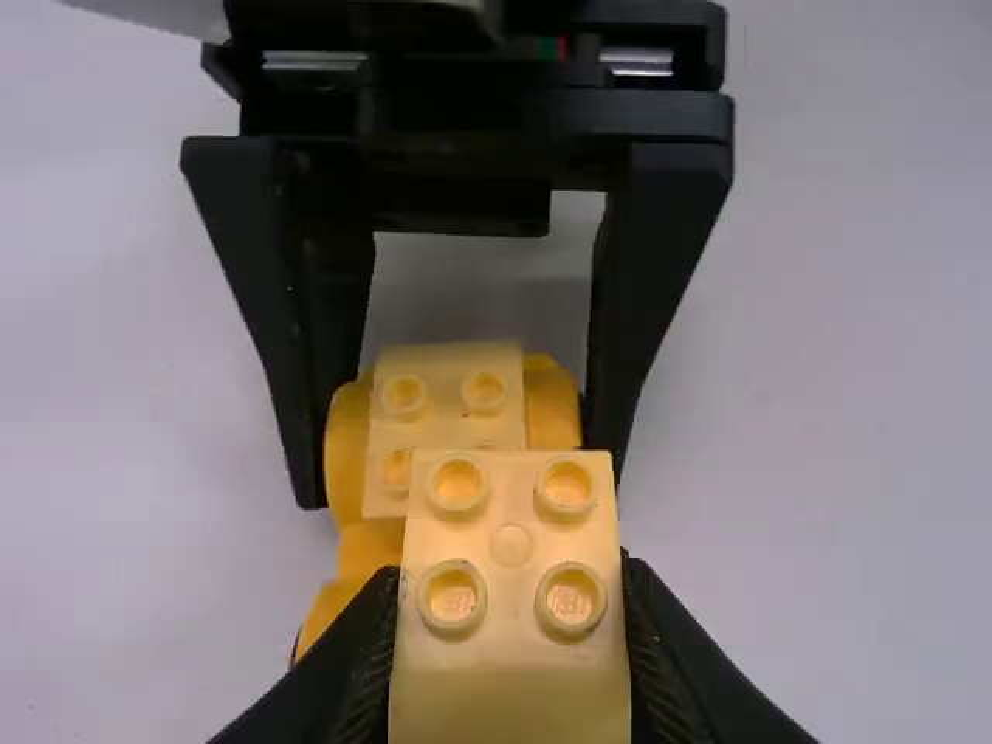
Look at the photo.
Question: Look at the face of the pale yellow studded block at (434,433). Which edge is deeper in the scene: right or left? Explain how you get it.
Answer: Normal (right, down, forward): [-0.14, -0.45, -0.88]
Result: left

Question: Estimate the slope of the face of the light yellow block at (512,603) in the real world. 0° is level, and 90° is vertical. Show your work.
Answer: Normal (right, down, forward): [-0.06, -0.51, -0.86]
Up: [-0.06, -0.52, -0.85]
Result: 1 deg

